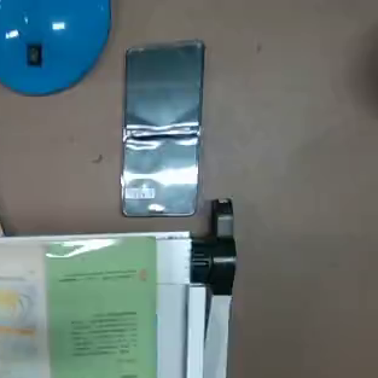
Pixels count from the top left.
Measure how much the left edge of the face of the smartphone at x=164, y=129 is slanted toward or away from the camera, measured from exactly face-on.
Toward by 2 degrees.
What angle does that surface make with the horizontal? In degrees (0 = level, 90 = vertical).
1 degree.
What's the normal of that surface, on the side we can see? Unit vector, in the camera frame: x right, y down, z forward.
x=0.09, y=0.00, z=-1.00
